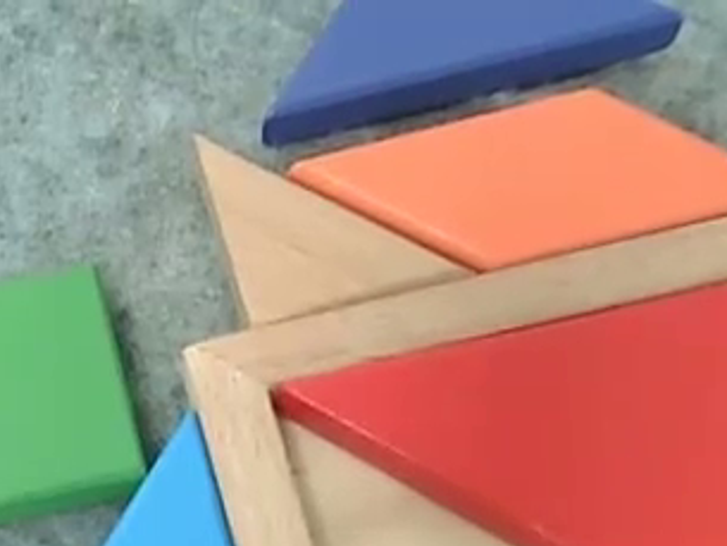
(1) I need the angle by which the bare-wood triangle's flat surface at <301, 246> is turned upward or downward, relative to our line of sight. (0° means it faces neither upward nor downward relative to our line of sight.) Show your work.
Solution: Normal (right, down, forward): (0.24, -0.54, -0.81)
Result: 35 degrees upward
